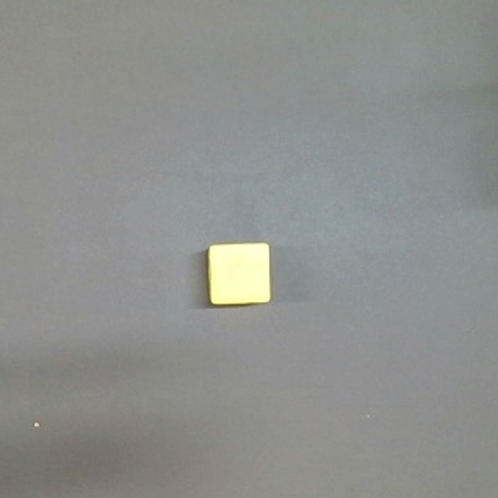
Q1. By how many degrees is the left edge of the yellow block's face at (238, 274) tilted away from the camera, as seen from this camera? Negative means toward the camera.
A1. -2

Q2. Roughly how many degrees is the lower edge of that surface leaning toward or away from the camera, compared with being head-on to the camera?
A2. Toward by 2 deg

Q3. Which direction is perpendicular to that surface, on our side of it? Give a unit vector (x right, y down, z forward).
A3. [0.05, -0.07, -1.00]

